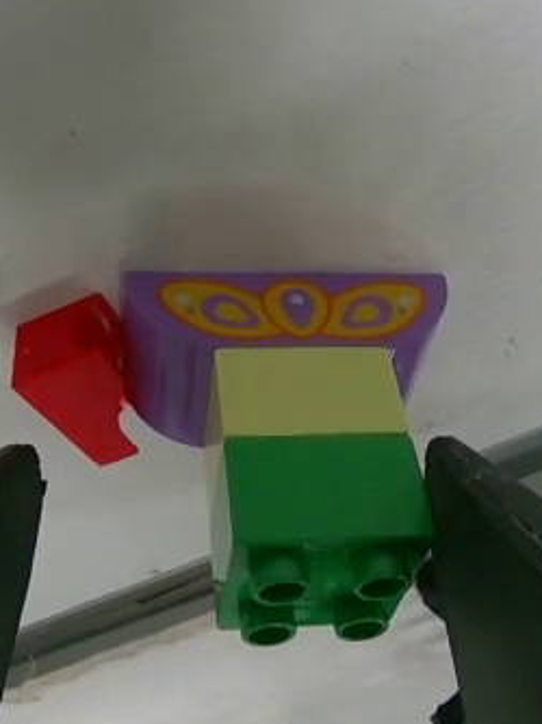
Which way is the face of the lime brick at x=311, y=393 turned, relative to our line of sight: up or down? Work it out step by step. Normal (right, down, forward): (0.10, -0.59, -0.80)
Result: up
